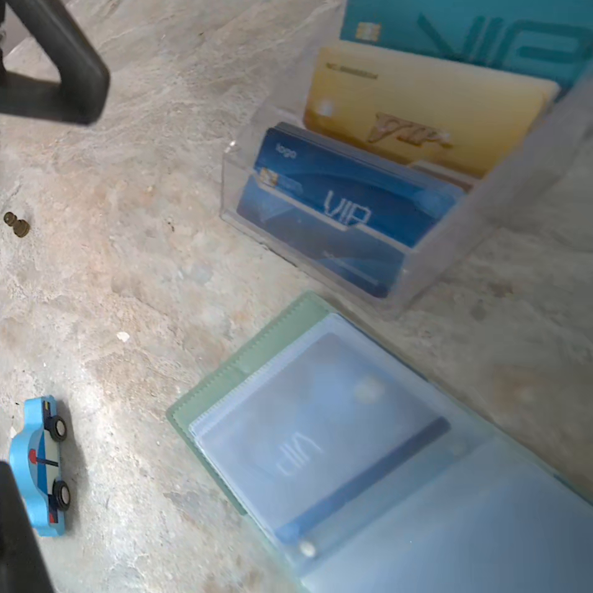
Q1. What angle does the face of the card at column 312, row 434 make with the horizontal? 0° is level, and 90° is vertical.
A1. 1 degree

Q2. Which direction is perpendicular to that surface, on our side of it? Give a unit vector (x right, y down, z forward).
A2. x=-0.12, y=-0.34, z=-0.93

